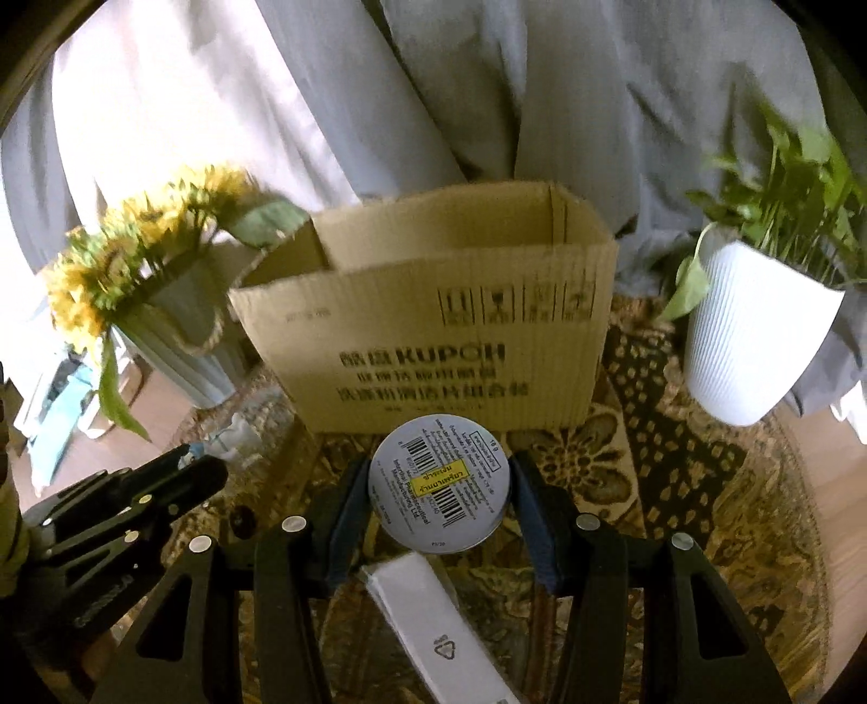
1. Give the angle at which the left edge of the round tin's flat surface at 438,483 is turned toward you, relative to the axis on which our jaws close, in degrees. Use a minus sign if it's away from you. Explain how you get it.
Normal (right, down, forward): (-0.16, -0.57, -0.80)
Line between the fingertips: (1.00, 0.00, -0.01)
Result: -8
